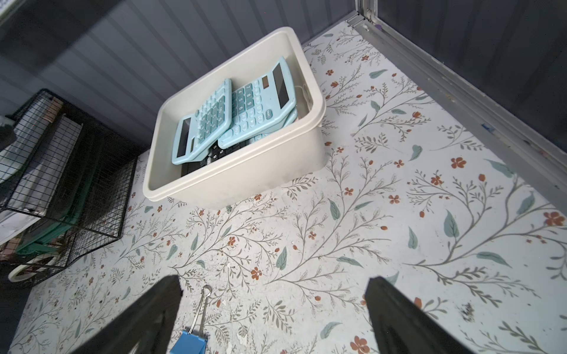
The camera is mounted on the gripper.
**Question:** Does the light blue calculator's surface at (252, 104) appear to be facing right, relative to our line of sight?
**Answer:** no

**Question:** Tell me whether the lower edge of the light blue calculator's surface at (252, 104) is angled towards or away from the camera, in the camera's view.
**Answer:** towards

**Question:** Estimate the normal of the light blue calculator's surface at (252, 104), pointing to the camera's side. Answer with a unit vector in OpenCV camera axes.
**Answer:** x=-0.38, y=-0.45, z=-0.81

